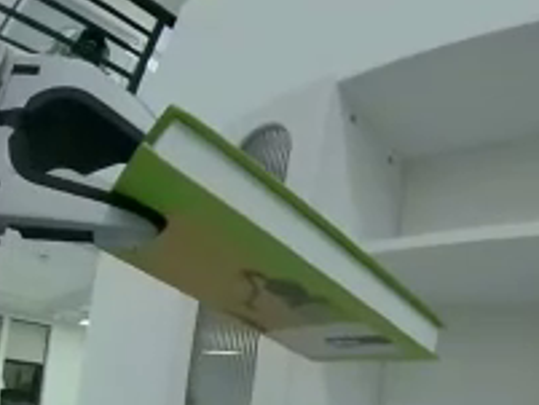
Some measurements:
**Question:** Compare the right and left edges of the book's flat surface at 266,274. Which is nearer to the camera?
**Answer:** right

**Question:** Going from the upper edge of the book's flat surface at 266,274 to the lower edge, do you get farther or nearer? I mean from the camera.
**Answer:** farther

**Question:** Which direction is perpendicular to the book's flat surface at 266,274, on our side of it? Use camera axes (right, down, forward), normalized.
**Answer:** x=-0.30, y=0.75, z=-0.59

